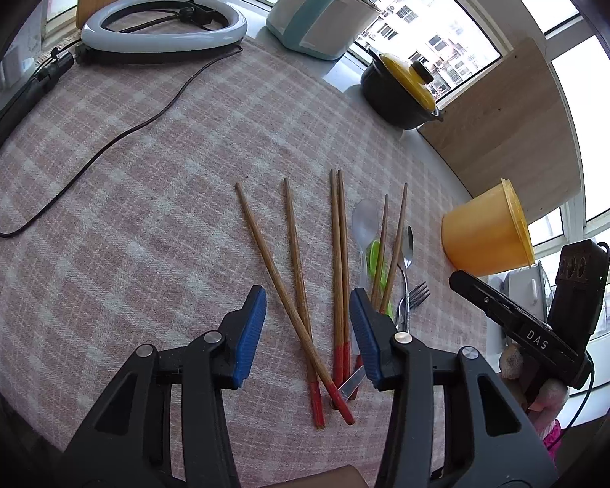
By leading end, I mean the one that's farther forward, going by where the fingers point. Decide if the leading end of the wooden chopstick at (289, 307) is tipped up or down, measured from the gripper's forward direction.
Up.

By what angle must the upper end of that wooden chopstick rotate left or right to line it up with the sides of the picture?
Turn it right by 26 degrees.

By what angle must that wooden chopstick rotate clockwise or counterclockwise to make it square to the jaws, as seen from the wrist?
Turn it clockwise by 28 degrees.

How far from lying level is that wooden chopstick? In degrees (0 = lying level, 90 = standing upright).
5 degrees.

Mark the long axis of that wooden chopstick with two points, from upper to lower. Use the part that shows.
(236, 183) and (352, 424)

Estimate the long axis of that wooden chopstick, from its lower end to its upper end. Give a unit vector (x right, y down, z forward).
x=-0.42, y=-0.89, z=0.15

